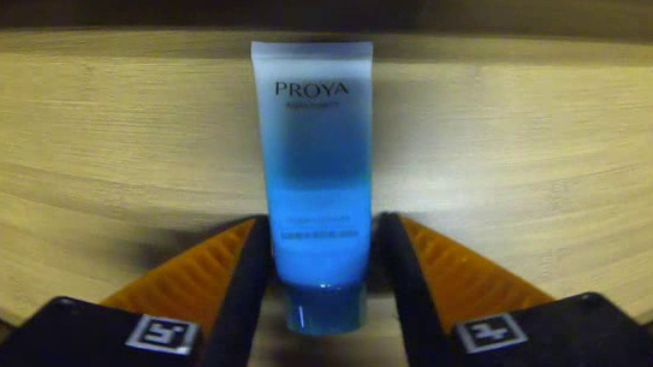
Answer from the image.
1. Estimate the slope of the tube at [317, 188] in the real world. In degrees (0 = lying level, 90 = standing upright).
5°
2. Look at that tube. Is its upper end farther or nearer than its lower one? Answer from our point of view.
nearer
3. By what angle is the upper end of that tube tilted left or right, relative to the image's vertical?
5° left
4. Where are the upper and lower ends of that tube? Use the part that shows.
[304, 38] and [332, 335]
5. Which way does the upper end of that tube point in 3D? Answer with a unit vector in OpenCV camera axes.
[-0.07, -0.95, -0.29]
